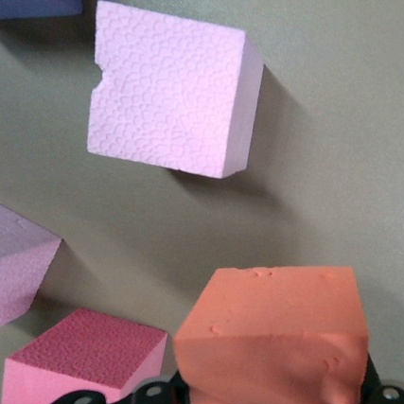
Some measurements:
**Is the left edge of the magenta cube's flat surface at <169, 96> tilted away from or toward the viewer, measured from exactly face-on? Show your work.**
Normal (right, down, forward): (-0.29, 0.15, -0.94)
Result: Away from the viewer

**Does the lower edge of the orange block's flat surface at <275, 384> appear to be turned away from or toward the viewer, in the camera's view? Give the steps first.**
Normal (right, down, forward): (-0.26, 0.20, -0.94)
Result: Away from the viewer

